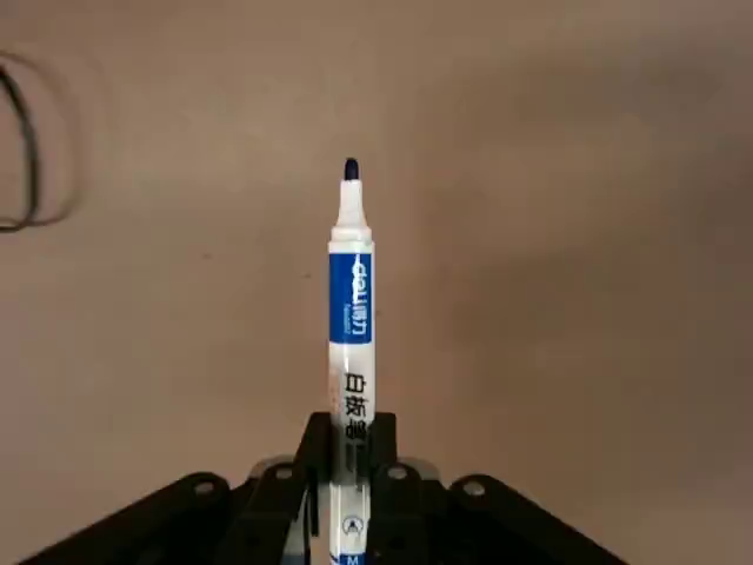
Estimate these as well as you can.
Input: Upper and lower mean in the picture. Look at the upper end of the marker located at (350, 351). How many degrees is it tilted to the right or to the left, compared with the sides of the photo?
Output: 0 degrees
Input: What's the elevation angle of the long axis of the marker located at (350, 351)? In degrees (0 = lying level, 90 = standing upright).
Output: 18 degrees
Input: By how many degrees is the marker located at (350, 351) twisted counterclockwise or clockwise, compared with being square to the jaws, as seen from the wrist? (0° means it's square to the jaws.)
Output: 0 degrees
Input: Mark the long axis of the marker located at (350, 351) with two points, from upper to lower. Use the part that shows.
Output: (351, 159) and (350, 564)
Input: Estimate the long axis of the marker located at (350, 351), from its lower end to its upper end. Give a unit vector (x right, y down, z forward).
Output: (0.00, -1.00, 0.00)
